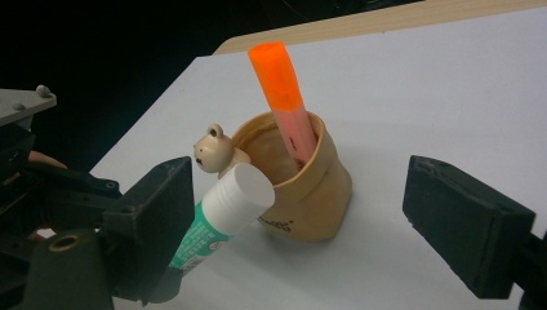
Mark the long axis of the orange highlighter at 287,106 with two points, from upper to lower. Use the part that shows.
265,42 and 307,166

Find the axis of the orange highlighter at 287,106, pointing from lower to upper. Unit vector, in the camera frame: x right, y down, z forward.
(-0.32, -0.77, -0.56)

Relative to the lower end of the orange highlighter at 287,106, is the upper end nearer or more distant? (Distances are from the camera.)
nearer

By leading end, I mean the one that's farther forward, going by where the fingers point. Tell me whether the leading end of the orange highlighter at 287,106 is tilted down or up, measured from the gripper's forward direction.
down

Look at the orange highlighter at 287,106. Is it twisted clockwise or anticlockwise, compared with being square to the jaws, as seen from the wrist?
anticlockwise

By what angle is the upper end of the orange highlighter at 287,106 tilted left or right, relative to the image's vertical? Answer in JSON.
{"direction": "left", "degrees": 19}

